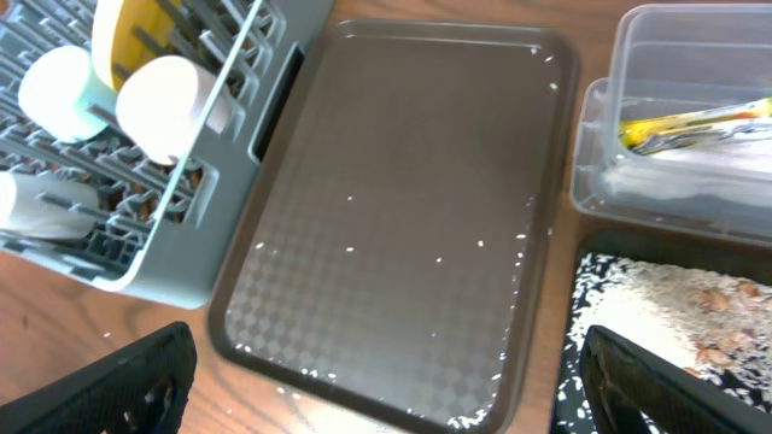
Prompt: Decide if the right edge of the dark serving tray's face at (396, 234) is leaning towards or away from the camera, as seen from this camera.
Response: Towards

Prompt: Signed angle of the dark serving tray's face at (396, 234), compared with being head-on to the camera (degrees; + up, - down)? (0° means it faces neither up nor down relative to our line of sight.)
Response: 17

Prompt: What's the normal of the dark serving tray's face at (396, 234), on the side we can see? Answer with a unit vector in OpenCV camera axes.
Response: (-0.23, -0.32, -0.92)

